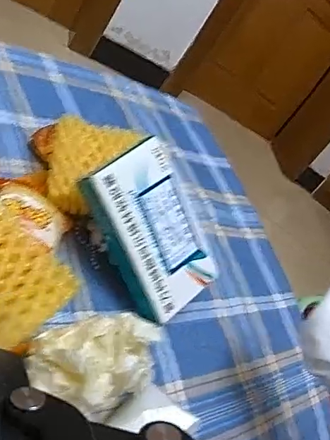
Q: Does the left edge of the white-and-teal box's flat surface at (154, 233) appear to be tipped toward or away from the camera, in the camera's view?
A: toward the camera
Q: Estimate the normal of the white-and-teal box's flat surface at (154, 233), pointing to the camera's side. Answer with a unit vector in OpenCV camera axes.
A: [0.61, -0.07, -0.79]
